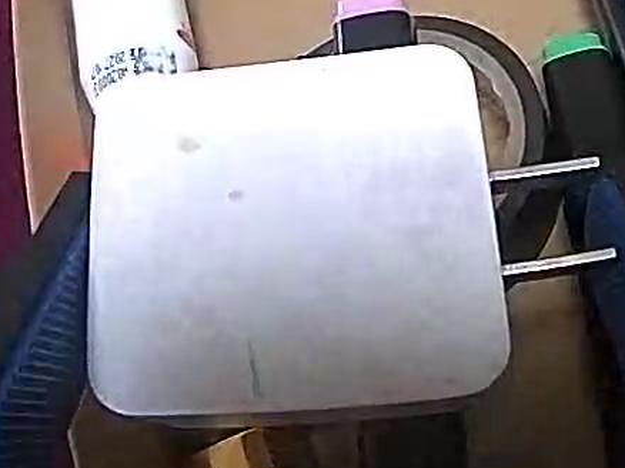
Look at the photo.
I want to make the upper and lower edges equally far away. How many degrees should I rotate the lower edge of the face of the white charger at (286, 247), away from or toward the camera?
Turn it 8 degrees away from the camera
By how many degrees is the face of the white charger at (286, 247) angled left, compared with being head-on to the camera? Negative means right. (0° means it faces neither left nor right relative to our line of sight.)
7
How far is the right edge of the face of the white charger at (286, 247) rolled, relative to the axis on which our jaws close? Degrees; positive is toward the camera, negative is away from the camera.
4
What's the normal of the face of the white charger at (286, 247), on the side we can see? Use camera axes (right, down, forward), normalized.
(-0.10, -0.16, -0.98)
